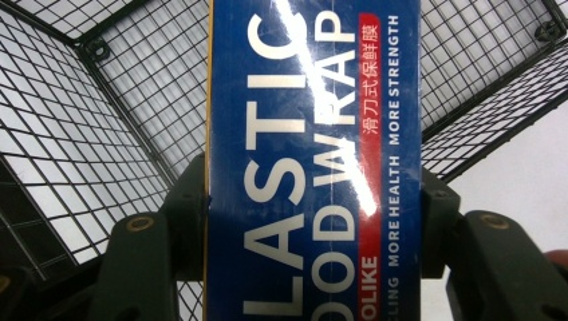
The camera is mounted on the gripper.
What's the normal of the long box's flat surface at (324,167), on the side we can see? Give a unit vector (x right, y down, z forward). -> (-0.01, -0.07, -1.00)
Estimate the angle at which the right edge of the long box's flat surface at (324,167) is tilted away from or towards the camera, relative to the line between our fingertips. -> towards the camera by 1 degree
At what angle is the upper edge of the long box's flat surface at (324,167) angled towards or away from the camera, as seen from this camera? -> away from the camera by 3 degrees
